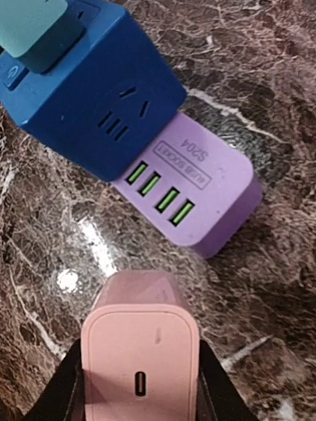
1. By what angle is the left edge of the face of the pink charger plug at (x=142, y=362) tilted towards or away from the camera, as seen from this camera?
2 deg away
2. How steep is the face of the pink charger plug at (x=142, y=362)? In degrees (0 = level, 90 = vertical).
26 deg
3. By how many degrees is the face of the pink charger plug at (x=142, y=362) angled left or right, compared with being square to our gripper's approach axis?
2 deg left
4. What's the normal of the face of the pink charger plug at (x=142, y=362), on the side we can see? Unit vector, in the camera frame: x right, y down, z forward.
(0.01, -0.06, -1.00)
